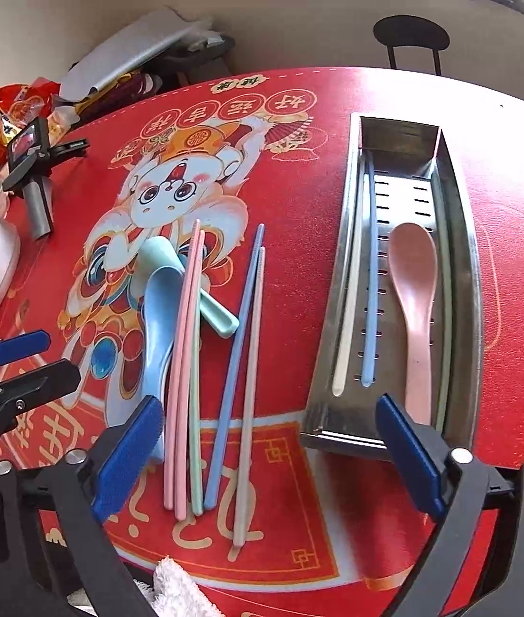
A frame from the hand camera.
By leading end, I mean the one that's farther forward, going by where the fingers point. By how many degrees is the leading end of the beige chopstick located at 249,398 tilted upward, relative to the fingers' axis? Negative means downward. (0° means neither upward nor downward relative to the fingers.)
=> 55
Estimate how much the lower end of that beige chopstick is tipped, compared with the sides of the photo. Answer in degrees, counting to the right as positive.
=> -5
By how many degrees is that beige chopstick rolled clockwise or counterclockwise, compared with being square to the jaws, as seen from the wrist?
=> 5° clockwise
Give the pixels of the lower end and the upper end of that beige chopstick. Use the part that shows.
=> 238,547 and 262,246
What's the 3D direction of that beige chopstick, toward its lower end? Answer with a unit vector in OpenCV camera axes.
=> x=-0.07, y=0.92, z=-0.37
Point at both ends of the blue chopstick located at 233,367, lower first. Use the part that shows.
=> 209,510 and 262,223
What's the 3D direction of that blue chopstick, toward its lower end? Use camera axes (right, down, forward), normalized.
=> x=-0.16, y=0.93, z=-0.34
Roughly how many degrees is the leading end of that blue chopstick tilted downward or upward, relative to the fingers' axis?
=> 56° upward
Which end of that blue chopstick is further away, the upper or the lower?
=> The upper end
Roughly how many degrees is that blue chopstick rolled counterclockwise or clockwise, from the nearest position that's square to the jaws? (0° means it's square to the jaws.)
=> 11° clockwise
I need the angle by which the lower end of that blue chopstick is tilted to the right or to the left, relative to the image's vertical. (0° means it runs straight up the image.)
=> 10° to the left
